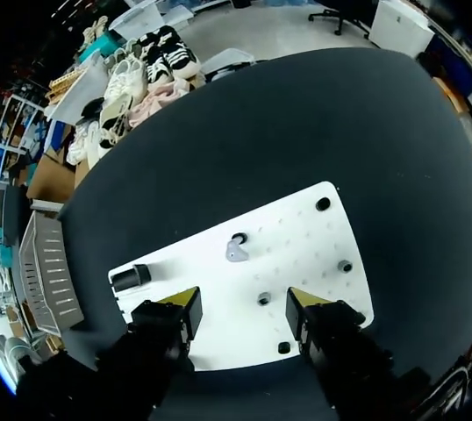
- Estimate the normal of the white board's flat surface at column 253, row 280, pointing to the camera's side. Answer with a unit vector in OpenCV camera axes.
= (-0.23, -0.11, -0.97)
